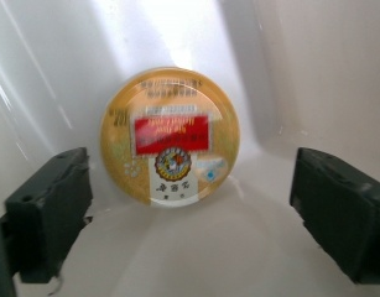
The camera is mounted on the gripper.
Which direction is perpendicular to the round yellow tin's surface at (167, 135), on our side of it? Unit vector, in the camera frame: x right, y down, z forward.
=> (0.18, 0.20, -0.96)
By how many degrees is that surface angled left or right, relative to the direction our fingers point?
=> 6° right.
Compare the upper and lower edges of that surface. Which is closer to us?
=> Upper.
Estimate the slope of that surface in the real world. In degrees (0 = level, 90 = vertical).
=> 6°.
